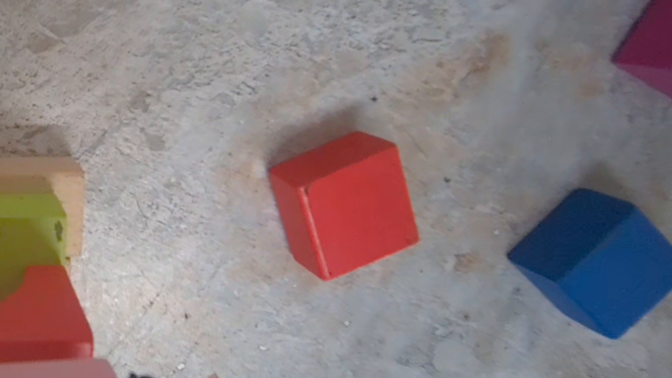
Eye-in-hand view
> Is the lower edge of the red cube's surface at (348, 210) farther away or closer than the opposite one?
Farther away
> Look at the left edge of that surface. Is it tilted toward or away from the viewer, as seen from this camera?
Toward
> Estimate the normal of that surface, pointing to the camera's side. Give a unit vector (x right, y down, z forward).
(0.59, 0.32, -0.74)
